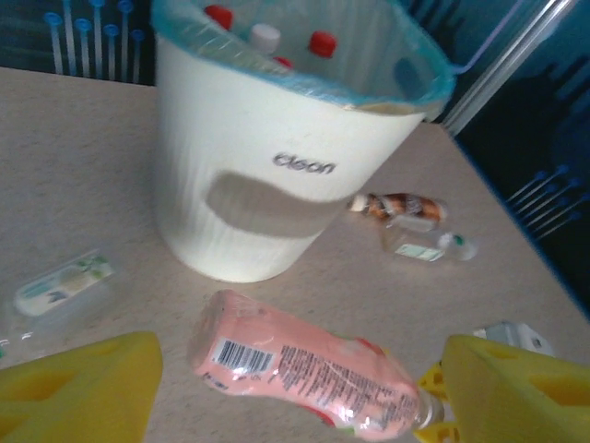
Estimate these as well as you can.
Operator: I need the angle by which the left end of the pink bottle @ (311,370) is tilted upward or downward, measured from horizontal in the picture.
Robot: 21° upward
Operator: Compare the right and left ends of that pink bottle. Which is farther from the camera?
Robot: The right end
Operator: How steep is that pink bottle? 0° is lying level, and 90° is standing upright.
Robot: 8°
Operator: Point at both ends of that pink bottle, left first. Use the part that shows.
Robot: (196,325) and (440,420)
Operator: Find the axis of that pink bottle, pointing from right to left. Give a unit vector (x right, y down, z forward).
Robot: (-0.85, -0.44, -0.27)
